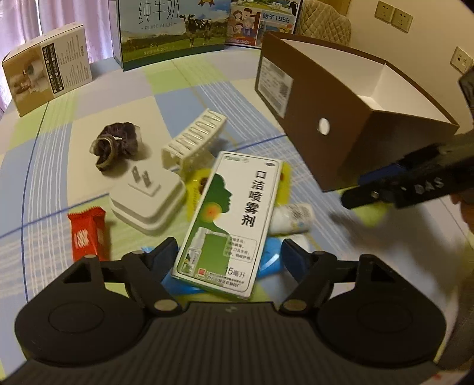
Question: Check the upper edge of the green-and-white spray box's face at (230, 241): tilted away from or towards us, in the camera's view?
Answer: Away from us

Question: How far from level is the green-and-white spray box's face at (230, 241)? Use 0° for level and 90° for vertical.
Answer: 13 deg

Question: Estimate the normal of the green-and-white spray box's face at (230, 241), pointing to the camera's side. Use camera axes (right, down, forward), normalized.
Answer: (-0.05, -0.49, -0.87)

